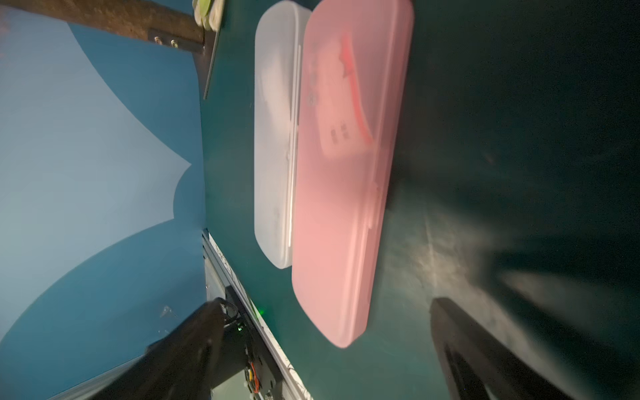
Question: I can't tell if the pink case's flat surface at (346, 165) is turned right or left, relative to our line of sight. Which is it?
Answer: Left.

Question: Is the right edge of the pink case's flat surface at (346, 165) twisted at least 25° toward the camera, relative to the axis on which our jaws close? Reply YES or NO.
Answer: YES

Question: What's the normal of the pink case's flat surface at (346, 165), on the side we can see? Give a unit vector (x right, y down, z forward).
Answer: (-0.75, 0.15, -0.64)

